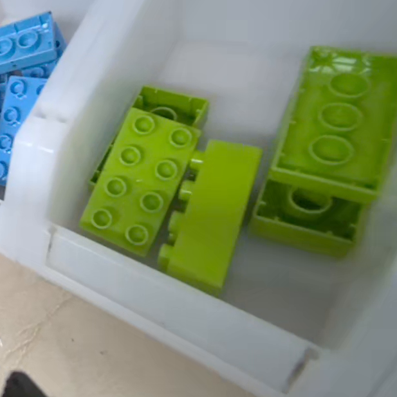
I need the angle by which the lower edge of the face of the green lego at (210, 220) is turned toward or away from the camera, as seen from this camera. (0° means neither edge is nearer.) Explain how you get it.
Normal (right, down, forward): x=0.05, y=-0.42, z=-0.91
Result: 23° toward.
